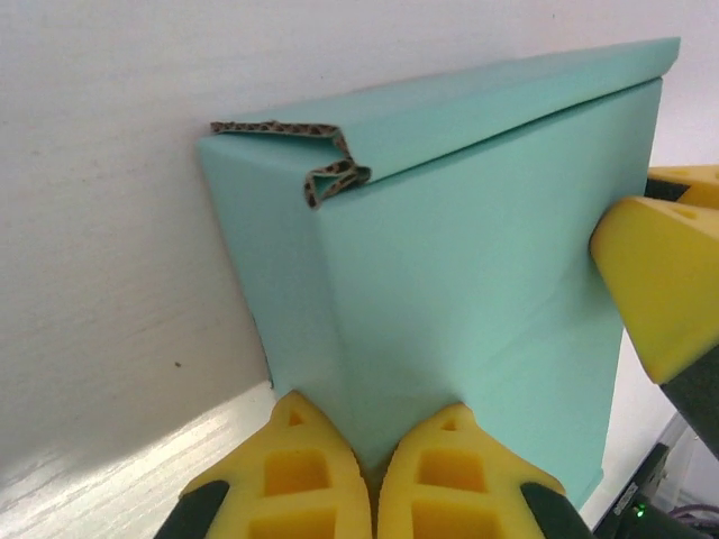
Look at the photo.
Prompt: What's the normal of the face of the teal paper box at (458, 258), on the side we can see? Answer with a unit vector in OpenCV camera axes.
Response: x=0.60, y=0.29, z=-0.75

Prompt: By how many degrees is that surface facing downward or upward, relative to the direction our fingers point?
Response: 4 deg up.

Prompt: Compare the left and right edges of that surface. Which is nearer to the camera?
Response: Left.

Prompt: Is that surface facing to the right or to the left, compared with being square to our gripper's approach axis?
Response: Right.

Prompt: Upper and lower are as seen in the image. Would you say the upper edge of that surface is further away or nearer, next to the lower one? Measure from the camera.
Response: Nearer.

